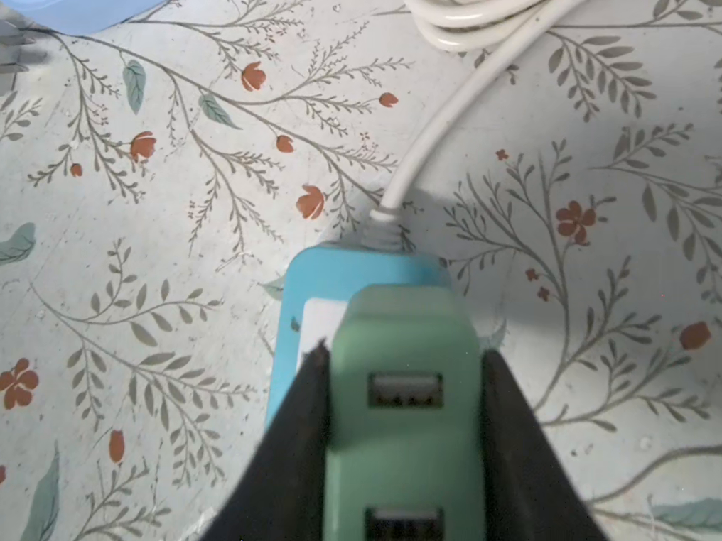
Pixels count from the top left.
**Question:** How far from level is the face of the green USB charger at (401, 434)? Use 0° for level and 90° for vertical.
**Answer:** 11 degrees

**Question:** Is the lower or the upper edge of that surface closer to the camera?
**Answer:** the upper edge

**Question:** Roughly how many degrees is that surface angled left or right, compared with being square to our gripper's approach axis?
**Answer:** 0 degrees

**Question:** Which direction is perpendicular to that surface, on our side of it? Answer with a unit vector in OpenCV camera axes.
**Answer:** [-0.08, 0.14, -0.99]

